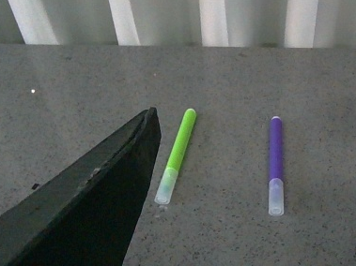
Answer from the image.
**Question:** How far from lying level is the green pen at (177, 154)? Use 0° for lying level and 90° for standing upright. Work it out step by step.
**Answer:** Ends: upper (192, 109); lower (160, 204)
Axis, lower to upper (right, down, forward): (0.23, -0.71, 0.66)
Up: (-0.11, -0.73, -0.68)
Result: 3°.

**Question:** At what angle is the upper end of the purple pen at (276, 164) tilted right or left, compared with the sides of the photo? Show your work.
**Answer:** Ends: upper (276, 116); lower (276, 214)
Result: 0°.

